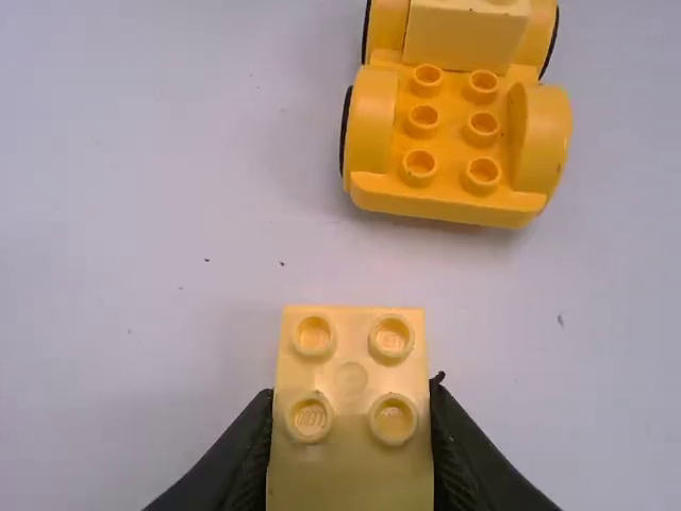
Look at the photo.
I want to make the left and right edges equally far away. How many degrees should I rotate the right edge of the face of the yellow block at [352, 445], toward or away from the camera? 0 degrees
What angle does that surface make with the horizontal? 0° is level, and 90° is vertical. 3 degrees
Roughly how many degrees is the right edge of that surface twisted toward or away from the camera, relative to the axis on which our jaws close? 0 degrees
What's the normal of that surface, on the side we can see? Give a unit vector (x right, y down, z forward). [-0.02, -0.38, -0.92]
